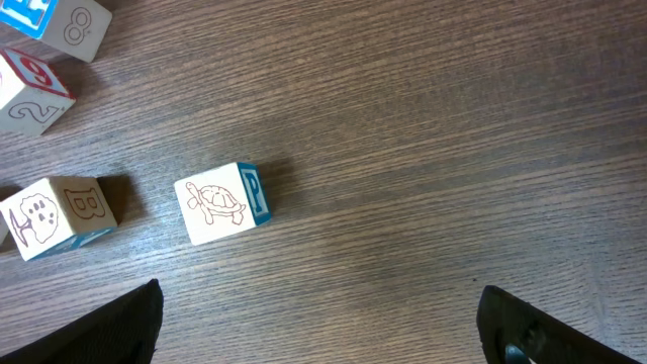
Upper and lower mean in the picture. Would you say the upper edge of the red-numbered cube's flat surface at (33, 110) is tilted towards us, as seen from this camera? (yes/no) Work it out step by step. Normal (right, down, forward): [0.64, 0.76, -0.13]
Result: yes
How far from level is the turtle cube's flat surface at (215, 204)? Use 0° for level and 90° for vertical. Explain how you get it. Normal (right, down, forward): [-0.09, 0.00, -1.00]
Up: [-0.08, 0.00, -1.00]
Result: 0 deg
